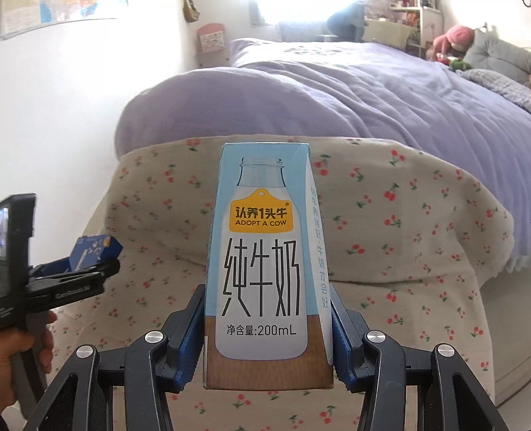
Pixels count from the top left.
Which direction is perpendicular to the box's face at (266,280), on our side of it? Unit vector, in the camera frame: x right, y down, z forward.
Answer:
(0.00, -0.43, -0.90)
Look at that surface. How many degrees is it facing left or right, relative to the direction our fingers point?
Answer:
0°
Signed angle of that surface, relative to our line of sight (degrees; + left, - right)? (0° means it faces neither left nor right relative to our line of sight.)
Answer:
0
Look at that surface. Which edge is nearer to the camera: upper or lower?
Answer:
the lower edge
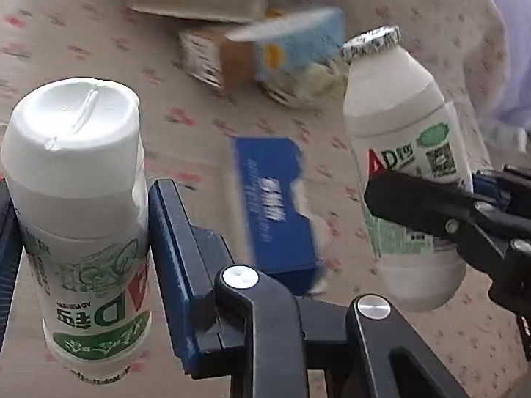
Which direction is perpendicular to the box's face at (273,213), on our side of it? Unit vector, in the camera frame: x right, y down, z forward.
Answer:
(0.46, -0.42, -0.78)
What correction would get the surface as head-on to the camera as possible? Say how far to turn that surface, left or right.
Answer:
turn it 31° left
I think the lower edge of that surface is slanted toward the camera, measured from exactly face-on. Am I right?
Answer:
yes
